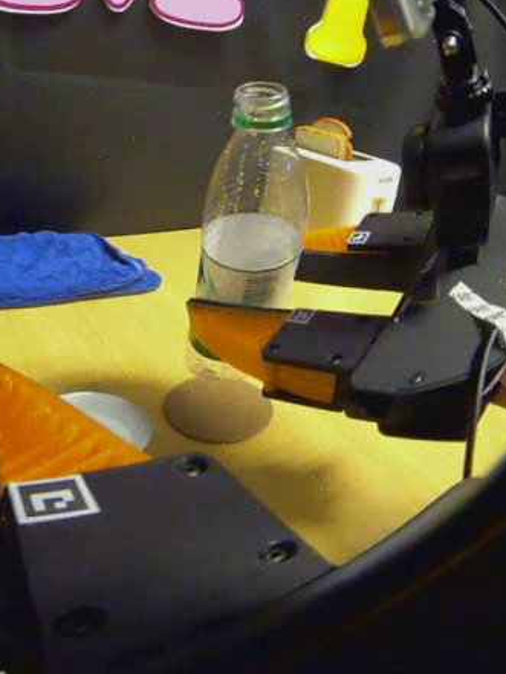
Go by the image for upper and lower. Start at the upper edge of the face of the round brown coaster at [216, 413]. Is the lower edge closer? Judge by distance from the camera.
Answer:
Yes.
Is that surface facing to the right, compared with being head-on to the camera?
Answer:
Yes.
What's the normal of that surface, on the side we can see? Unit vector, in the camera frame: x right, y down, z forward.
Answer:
x=0.34, y=-0.80, z=-0.50
